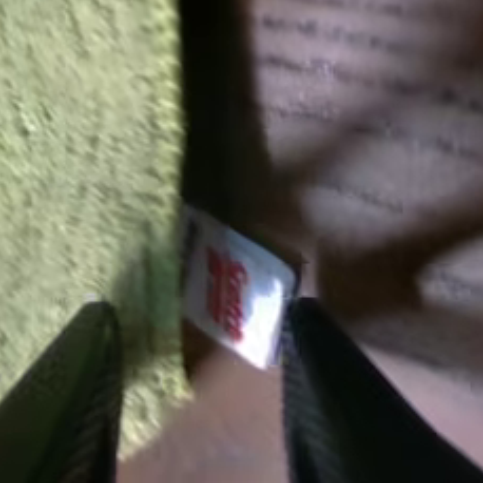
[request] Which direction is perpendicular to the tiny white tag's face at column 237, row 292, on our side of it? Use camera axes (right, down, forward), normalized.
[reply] x=-0.41, y=0.56, z=-0.72
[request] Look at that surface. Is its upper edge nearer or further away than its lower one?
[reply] nearer
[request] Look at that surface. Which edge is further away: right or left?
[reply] the left edge
